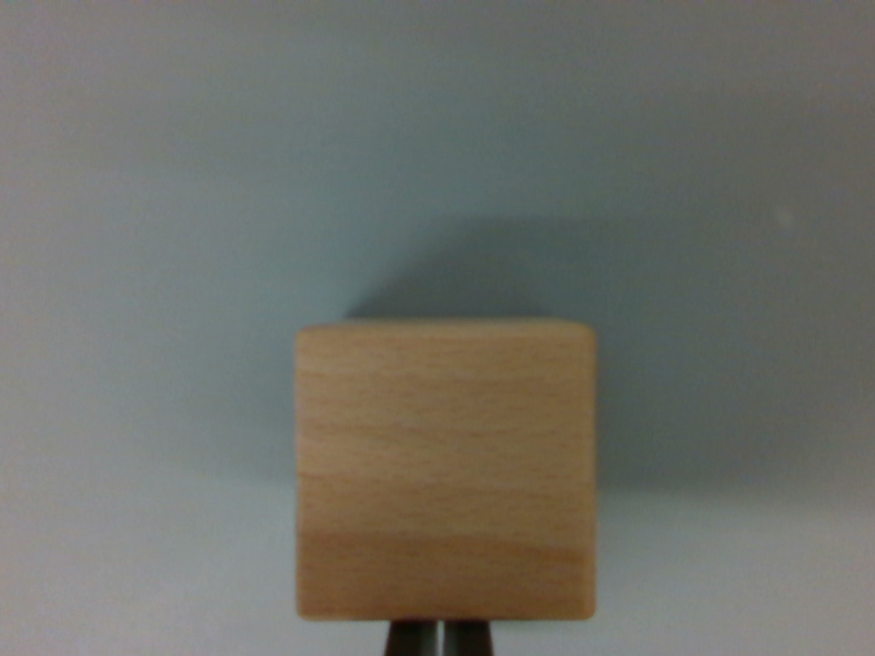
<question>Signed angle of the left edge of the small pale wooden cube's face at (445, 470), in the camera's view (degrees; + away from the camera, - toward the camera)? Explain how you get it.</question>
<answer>Normal (right, down, forward): x=-0.06, y=0.02, z=-1.00
Result: 3</answer>
